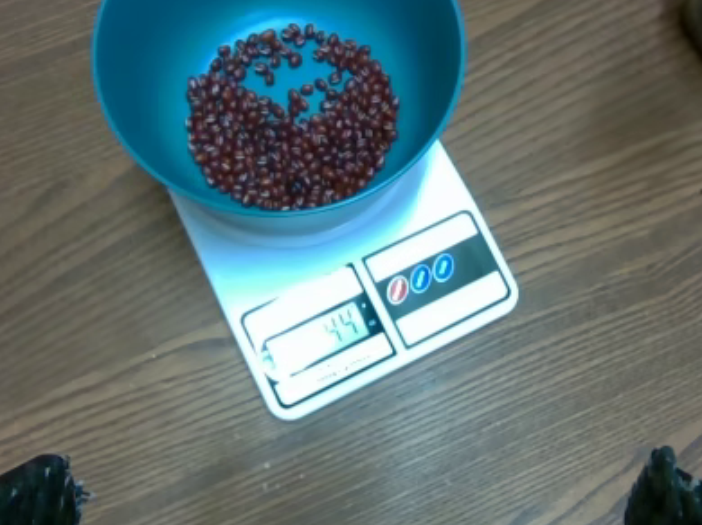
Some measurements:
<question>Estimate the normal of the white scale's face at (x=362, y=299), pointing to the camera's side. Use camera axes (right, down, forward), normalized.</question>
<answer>(0.07, -0.18, -0.98)</answer>
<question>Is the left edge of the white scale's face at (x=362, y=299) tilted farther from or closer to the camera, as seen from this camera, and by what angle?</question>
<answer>closer to the camera by 5°</answer>
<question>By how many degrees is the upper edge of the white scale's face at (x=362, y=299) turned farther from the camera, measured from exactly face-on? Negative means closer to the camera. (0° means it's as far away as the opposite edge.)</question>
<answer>7</answer>
